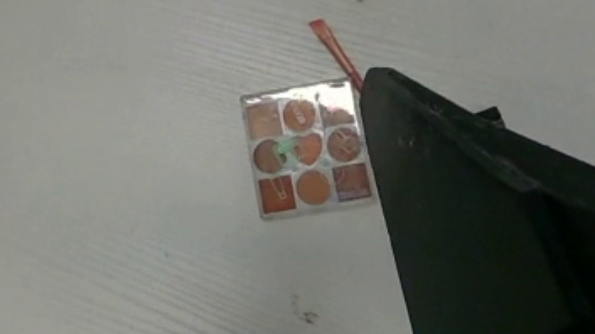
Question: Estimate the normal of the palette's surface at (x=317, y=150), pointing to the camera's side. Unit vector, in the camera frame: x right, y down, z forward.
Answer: (-0.04, -0.02, -1.00)

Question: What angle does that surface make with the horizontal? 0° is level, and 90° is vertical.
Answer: 1°

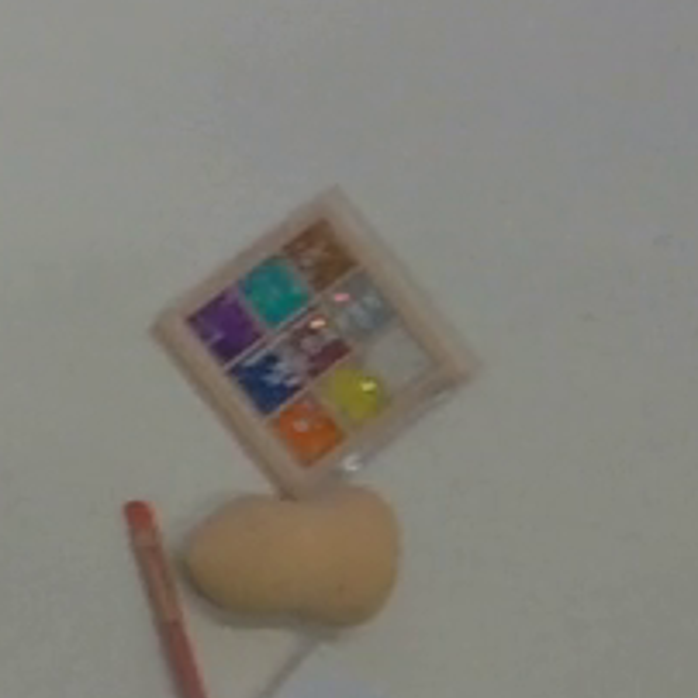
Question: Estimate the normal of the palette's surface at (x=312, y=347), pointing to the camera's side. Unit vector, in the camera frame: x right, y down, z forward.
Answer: (0.48, -0.38, -0.79)

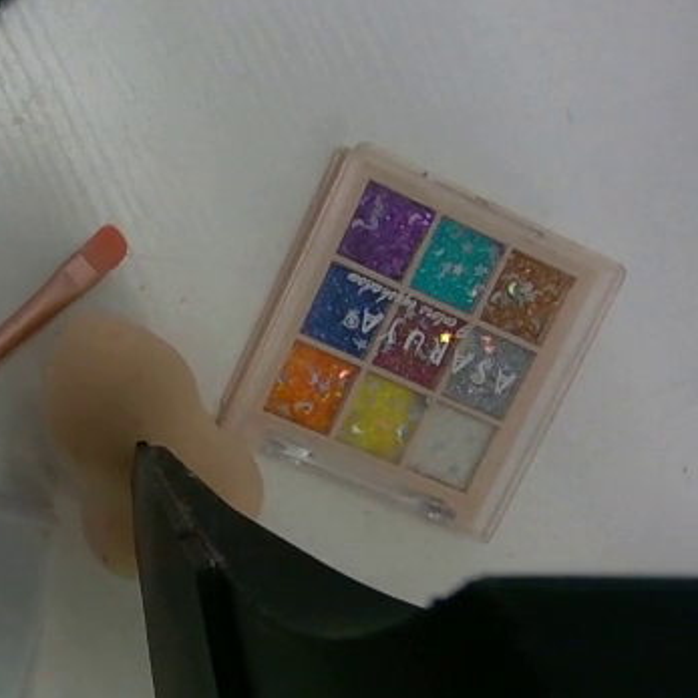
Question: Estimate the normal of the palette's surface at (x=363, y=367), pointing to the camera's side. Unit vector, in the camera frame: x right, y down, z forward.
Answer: (0.43, 0.20, -0.88)

